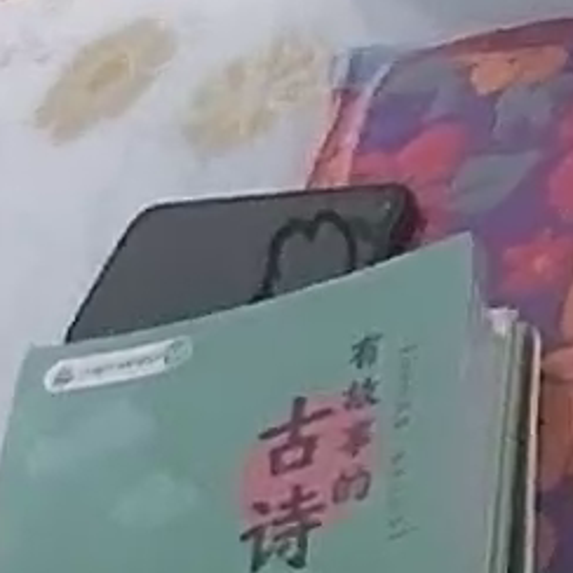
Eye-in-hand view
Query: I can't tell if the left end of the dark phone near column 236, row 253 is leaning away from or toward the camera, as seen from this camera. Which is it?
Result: away
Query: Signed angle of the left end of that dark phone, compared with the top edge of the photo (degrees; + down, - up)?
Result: 15
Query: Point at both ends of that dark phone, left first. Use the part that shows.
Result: column 56, row 302 and column 419, row 207
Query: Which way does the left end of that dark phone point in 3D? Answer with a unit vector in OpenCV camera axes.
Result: (-0.78, 0.18, 0.60)
